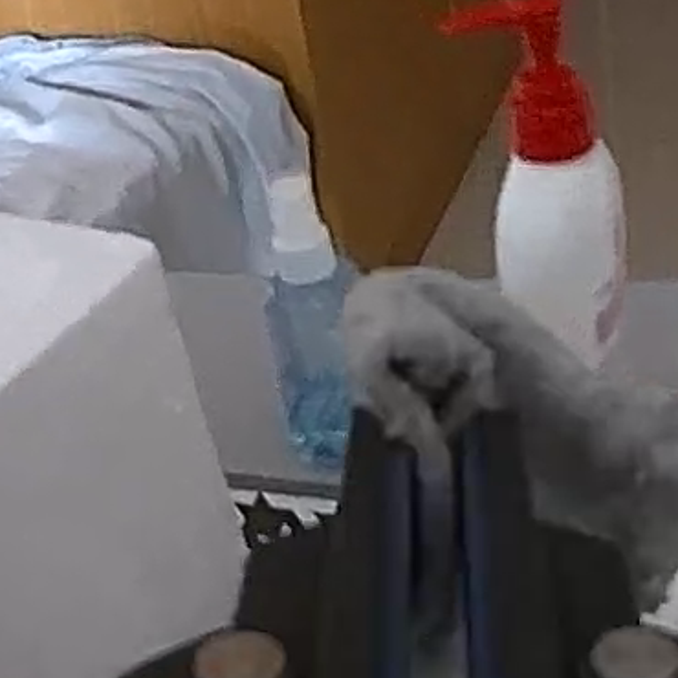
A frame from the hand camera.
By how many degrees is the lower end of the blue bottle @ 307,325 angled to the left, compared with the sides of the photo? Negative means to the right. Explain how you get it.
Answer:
Ends: lower 320,473; upper 295,176
Result: -5
